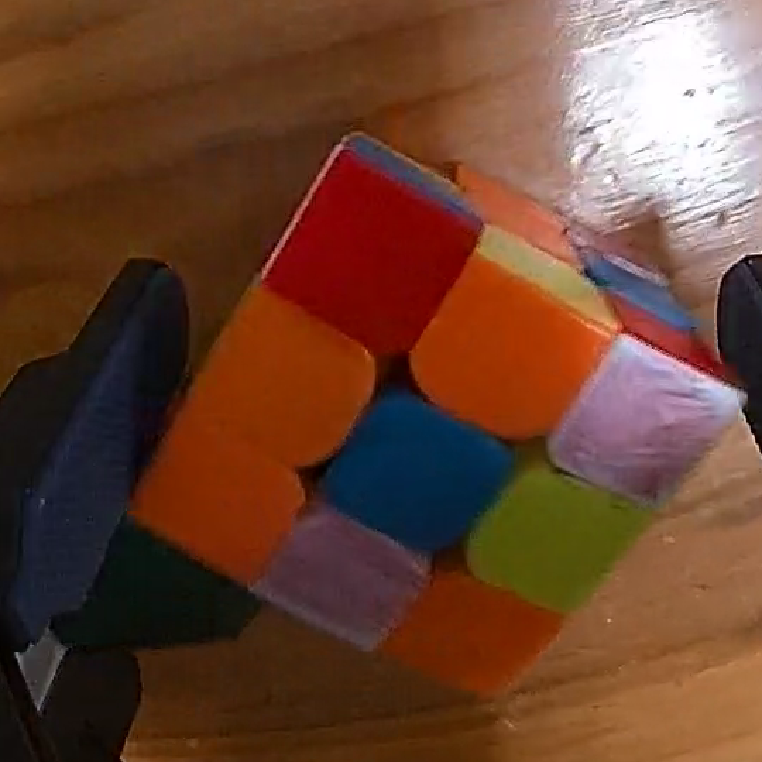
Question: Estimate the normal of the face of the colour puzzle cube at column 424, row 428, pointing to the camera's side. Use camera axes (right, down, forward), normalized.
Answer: (-0.08, 0.36, -0.93)

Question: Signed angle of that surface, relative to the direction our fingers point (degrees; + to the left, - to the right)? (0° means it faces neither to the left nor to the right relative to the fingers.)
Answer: 0

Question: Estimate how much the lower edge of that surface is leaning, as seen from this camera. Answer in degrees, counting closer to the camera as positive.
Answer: -24

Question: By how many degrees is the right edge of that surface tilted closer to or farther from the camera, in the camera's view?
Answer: 2 degrees closer to the camera

